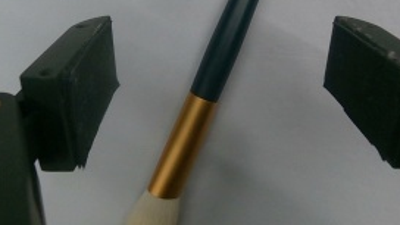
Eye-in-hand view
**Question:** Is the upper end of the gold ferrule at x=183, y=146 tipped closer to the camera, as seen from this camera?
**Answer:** Yes

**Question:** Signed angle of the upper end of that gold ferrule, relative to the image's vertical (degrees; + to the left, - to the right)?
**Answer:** -23

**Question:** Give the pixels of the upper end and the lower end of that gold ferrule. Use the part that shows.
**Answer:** x=203, y=97 and x=161, y=199

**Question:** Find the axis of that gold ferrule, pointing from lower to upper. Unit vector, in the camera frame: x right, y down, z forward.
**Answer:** (0.37, -0.89, -0.28)

